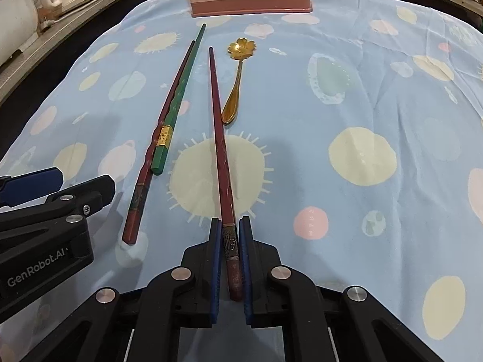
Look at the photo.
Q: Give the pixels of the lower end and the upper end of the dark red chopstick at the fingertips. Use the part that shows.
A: column 237, row 301 and column 210, row 47
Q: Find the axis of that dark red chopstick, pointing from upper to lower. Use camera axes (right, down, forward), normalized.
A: [0.13, 0.82, -0.56]
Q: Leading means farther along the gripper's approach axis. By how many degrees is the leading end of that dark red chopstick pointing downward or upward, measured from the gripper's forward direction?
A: up by 37°
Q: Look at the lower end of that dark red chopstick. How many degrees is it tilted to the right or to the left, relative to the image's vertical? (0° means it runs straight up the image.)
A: right by 6°
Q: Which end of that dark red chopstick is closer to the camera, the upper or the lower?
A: lower
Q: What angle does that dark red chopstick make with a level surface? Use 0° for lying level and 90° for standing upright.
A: 2°
